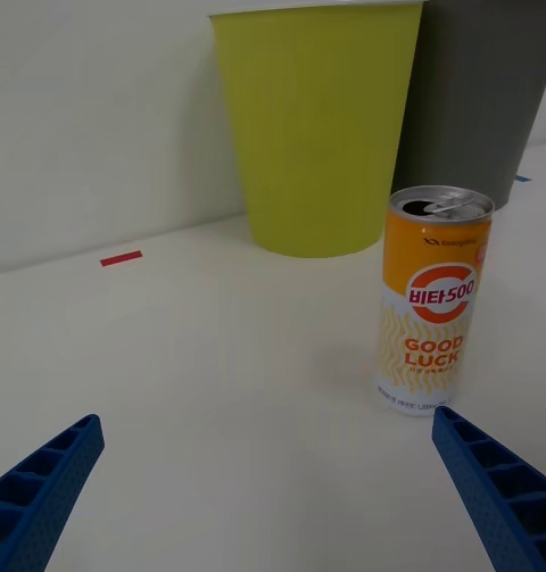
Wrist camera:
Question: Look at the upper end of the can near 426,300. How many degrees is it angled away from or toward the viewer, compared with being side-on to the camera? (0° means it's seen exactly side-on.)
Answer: 31° toward

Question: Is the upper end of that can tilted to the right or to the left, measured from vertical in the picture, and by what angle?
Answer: 8° right

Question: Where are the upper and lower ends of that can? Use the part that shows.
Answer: 441,185 and 410,414

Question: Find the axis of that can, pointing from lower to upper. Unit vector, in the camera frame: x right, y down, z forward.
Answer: x=-0.05, y=-0.88, z=-0.47

